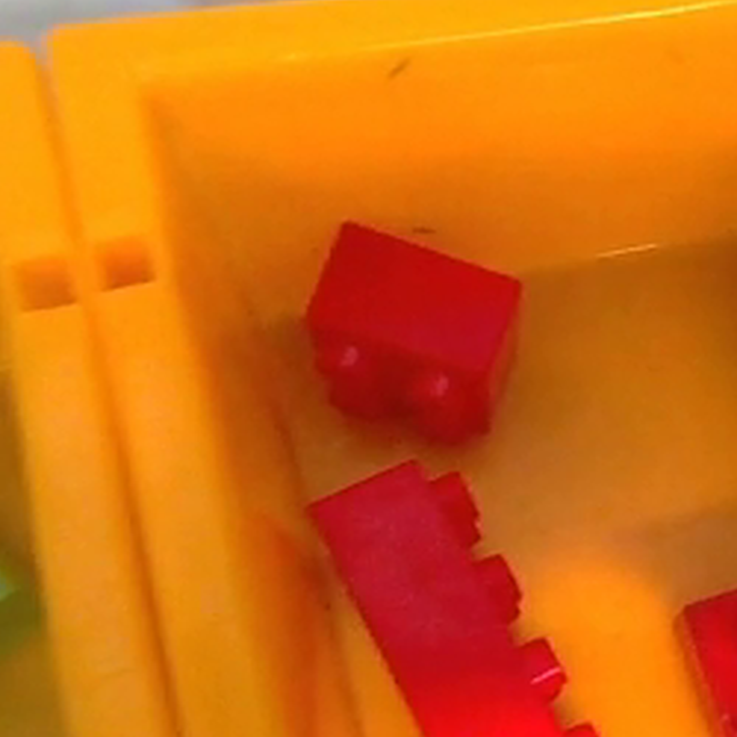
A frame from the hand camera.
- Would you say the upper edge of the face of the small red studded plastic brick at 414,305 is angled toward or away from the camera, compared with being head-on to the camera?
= away from the camera
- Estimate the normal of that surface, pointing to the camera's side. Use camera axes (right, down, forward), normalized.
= x=-0.07, y=-0.36, z=-0.93
